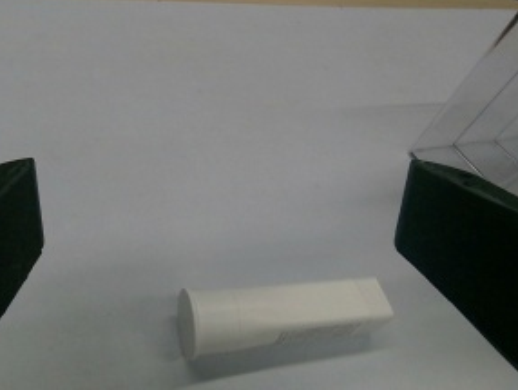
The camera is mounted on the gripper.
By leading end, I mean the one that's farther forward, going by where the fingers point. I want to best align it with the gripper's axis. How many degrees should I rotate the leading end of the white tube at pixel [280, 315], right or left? turn it left by 75°
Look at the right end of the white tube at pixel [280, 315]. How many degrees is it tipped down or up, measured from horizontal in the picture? up by 5°
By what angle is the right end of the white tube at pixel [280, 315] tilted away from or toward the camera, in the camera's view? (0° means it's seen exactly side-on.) away from the camera by 30°
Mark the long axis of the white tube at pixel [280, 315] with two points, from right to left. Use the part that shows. [390, 306] and [177, 323]
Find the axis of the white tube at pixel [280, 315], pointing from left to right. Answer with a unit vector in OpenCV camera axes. (0.90, 0.01, 0.44)
